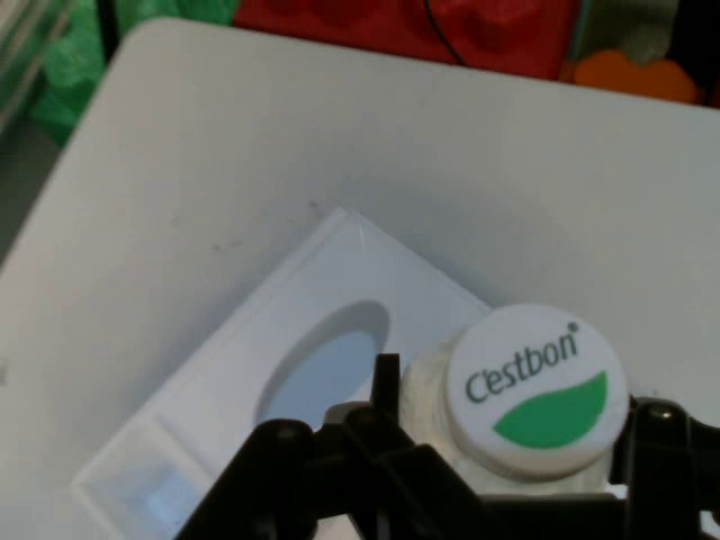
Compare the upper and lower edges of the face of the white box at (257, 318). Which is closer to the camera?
Lower

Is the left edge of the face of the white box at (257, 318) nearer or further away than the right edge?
Further away

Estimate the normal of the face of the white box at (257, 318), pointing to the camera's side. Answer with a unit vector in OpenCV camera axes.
x=-0.14, y=-0.43, z=-0.89

